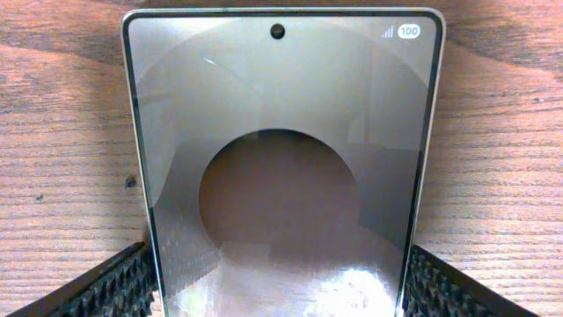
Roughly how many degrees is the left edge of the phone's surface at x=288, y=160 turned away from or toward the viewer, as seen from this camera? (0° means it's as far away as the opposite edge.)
0 degrees
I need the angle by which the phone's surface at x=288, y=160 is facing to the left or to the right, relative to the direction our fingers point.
left by 1 degree
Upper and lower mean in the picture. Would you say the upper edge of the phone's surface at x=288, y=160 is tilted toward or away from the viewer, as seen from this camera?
toward
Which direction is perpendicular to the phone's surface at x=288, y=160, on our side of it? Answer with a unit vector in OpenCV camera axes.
(-0.02, 0.31, -0.95)
